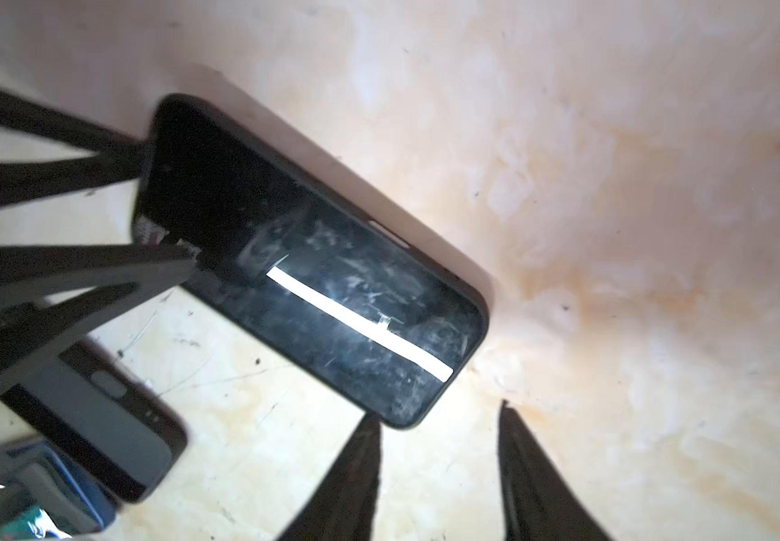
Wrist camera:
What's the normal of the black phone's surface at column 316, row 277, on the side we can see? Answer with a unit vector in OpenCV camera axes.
[-0.28, 0.28, -0.92]
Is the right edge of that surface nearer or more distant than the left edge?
nearer
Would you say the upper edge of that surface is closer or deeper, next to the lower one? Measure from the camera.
closer
